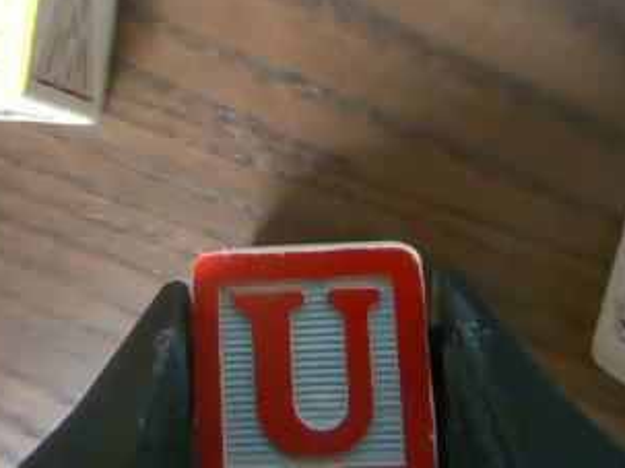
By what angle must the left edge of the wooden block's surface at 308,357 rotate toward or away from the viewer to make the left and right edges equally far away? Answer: Turn it 2° toward the viewer
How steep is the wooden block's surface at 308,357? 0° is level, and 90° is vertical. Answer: 7°
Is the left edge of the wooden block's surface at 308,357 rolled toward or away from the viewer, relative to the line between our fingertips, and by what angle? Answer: 2° away
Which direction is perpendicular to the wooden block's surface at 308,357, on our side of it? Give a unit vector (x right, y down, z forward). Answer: x=-0.02, y=-0.09, z=-1.00
